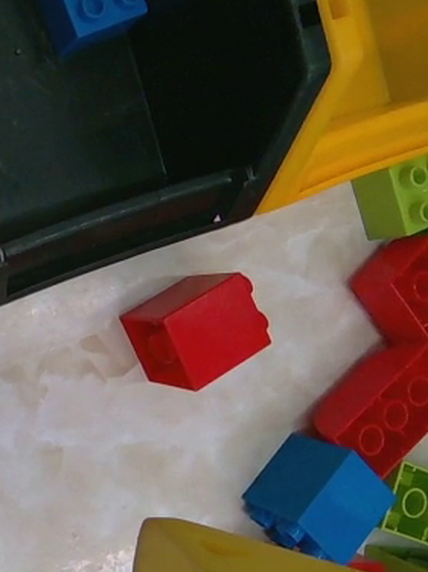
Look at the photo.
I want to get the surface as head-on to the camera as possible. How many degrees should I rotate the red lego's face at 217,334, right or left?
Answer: Turn it left by 38°
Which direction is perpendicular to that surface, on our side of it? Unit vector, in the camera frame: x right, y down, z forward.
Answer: (0.61, -0.03, -0.79)
